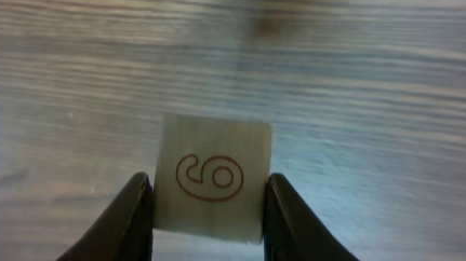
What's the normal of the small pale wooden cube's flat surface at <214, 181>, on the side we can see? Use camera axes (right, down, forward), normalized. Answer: [-0.02, 0.02, -1.00]
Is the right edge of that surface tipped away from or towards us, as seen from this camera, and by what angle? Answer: towards by 4 degrees
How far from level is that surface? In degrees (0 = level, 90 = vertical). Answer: 26 degrees
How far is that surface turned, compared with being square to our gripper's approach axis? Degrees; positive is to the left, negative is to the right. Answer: 6
